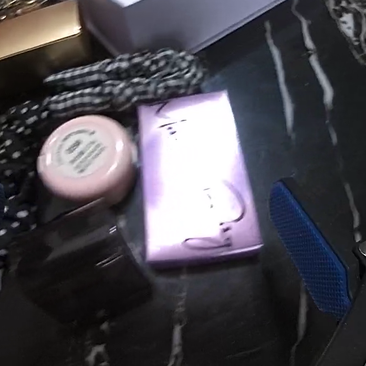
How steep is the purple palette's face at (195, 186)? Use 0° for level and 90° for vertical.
0°
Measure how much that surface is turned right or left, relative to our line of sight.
left by 2°
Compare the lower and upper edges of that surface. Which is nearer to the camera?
the lower edge
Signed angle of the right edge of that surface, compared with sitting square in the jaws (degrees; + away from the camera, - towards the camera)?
-11
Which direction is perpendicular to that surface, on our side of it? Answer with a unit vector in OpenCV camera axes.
[-0.06, -0.41, -0.91]
